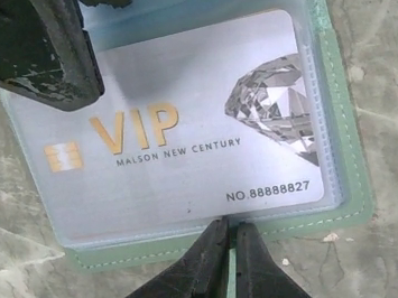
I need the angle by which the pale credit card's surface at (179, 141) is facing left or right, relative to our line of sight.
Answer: 17 deg left.
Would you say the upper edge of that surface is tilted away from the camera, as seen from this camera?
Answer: No.
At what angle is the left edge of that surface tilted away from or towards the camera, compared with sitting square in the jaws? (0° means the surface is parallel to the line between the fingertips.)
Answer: 8 deg away.
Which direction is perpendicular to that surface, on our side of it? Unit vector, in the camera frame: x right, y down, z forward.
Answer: x=-0.25, y=0.28, z=-0.93
